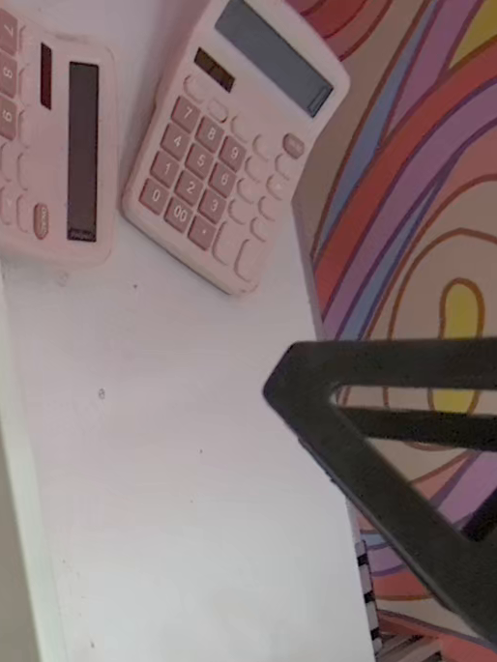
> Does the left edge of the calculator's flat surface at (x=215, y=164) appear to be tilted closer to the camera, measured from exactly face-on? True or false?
true
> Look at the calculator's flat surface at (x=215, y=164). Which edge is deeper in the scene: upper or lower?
the upper edge
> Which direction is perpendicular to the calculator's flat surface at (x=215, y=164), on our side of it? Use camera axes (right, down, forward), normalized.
(0.73, -0.09, -0.68)
